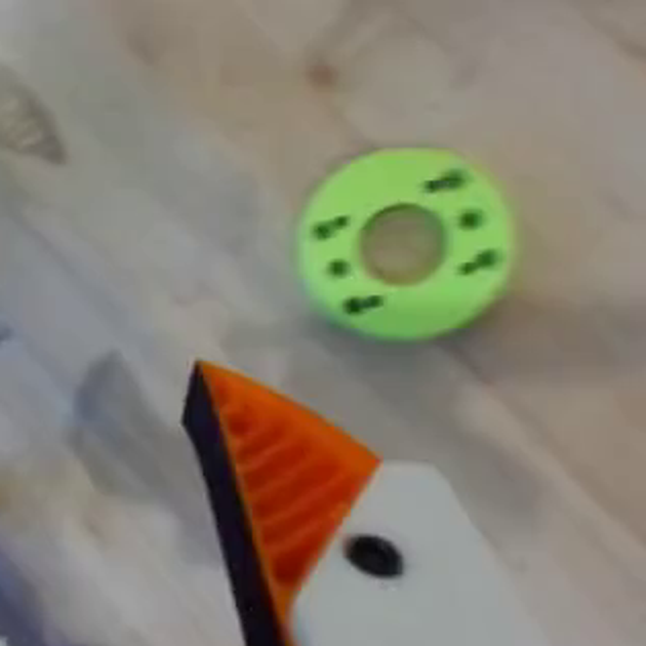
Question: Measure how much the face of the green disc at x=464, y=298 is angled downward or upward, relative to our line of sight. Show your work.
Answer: Normal (right, down, forward): (0.04, 0.03, -1.00)
Result: 0°

